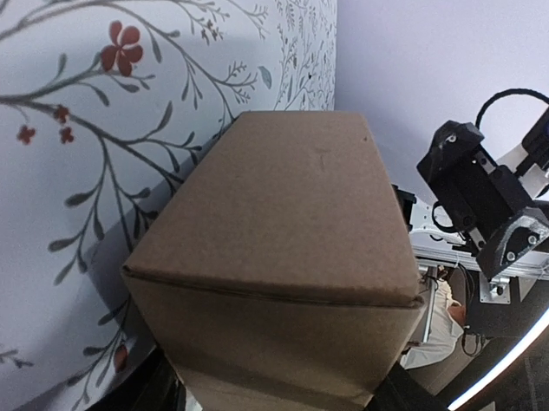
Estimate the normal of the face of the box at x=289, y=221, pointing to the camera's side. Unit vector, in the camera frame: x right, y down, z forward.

(-0.03, -0.82, -0.58)

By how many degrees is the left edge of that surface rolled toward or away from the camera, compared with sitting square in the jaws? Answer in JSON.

{"direction": "away", "degrees": 2}

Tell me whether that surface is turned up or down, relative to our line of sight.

Up.

